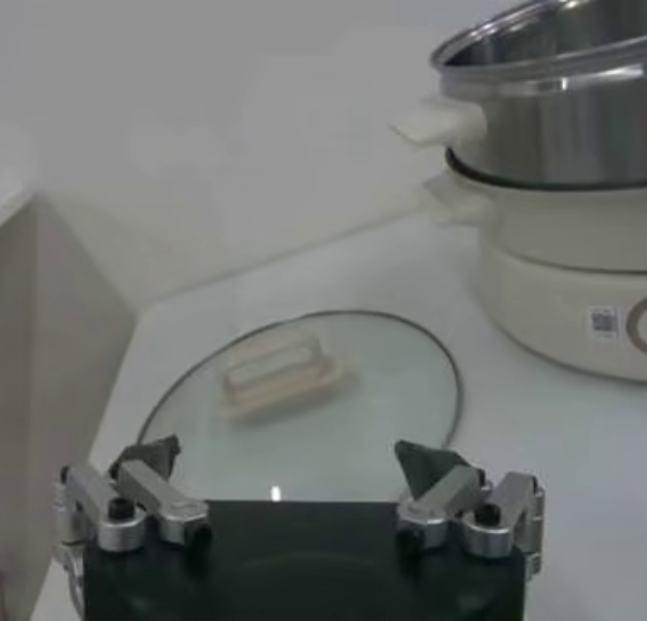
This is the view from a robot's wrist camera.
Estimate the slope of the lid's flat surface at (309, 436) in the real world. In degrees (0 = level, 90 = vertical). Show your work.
Normal (right, down, forward): (-0.29, -0.81, -0.52)
Up: (-0.28, -0.82, -0.50)
Result: 1 degree

